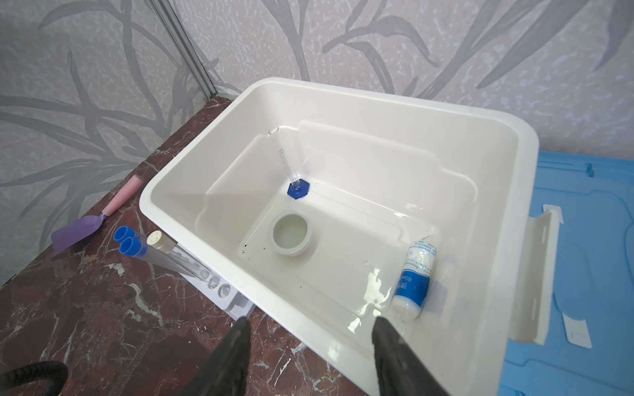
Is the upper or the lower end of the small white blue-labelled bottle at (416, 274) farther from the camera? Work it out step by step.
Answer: Ends: upper (429, 232); lower (403, 318)
Axis, lower to upper (right, down, forward): x=0.48, y=-0.77, z=0.43
Result: The upper end
